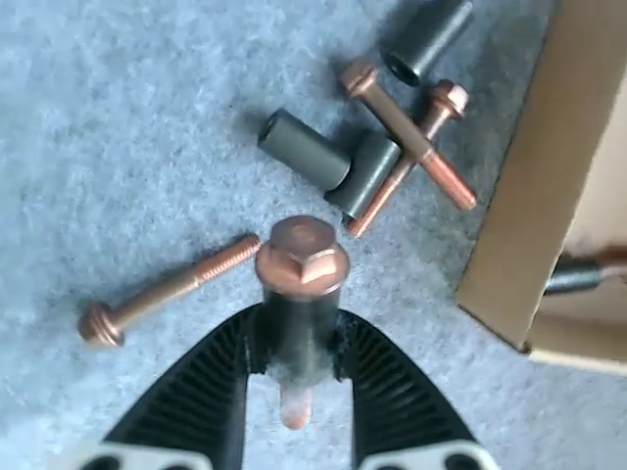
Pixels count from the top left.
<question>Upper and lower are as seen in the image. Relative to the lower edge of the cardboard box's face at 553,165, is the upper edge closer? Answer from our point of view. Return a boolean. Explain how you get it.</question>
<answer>Normal (right, down, forward): [-0.94, -0.19, -0.29]
Result: false</answer>
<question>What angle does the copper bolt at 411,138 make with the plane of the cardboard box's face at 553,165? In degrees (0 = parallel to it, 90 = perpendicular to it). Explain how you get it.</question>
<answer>Ends: lower 472,207; upper 349,66
Axis, upper to lower (right, down, forward): [0.69, 0.70, 0.18]
Other normal: [-0.94, -0.19, -0.29]
Result: 56°</answer>
